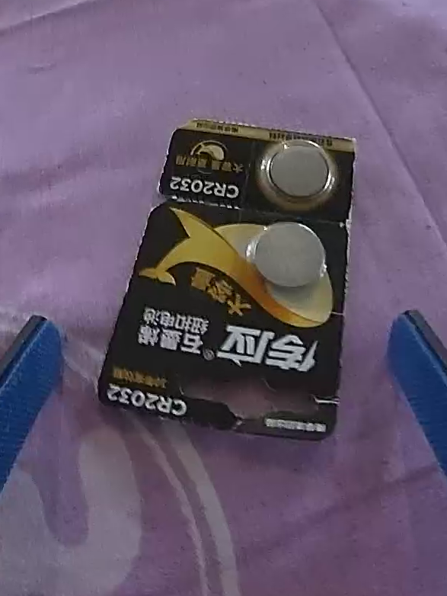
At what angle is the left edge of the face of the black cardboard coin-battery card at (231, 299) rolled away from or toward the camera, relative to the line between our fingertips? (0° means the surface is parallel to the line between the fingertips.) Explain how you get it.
Normal (right, down, forward): (-0.03, -0.34, -0.94)
Line between the fingertips: (1.00, 0.00, 0.00)
Result: away by 1°
